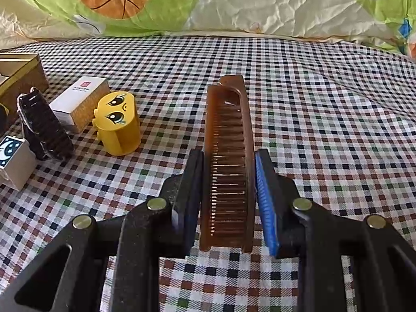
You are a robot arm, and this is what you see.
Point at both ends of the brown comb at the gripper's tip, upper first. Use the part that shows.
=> (x=228, y=75) and (x=229, y=252)
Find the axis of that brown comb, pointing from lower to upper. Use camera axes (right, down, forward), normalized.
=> (0.03, -0.93, 0.36)
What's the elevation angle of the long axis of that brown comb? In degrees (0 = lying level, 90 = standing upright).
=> 21°
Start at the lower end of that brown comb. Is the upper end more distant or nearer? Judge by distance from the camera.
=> more distant
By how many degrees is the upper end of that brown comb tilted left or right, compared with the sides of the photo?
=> 0°
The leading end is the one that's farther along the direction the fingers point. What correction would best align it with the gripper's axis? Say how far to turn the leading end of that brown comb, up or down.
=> turn it 39° down
